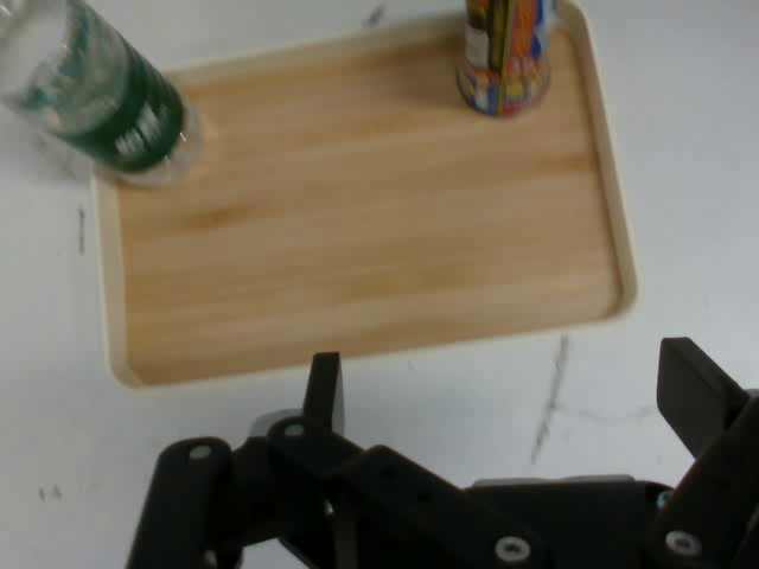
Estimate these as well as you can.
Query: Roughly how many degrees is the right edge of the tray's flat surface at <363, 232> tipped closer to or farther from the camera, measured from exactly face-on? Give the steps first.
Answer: Normal (right, down, forward): x=-0.13, y=-0.13, z=-0.98
Result: 9 degrees closer to the camera
